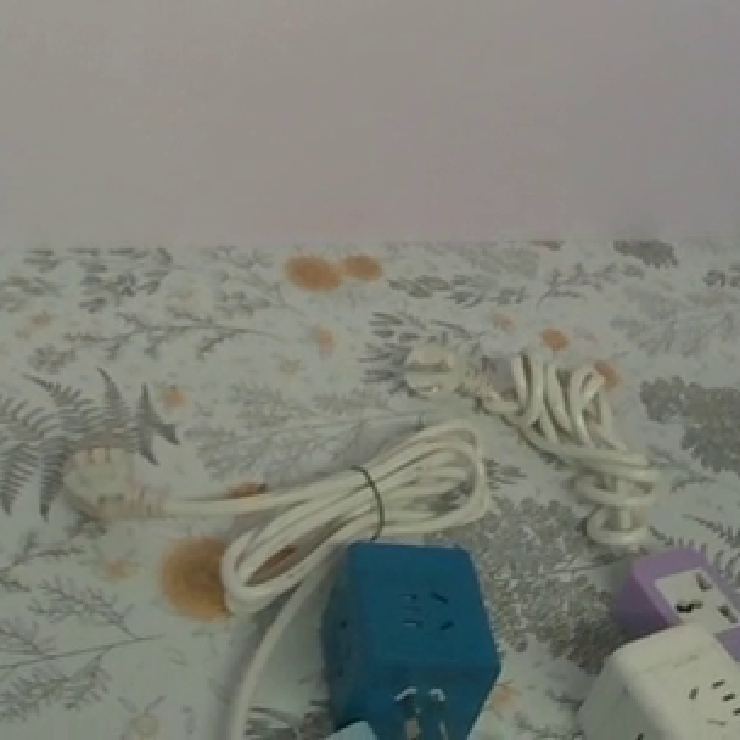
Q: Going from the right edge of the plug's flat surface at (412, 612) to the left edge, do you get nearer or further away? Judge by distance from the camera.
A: Nearer.
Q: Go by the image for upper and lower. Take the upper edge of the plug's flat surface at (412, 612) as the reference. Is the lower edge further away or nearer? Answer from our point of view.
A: Nearer.
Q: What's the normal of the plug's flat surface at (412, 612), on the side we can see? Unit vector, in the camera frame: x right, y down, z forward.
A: [0.22, -0.73, -0.65]
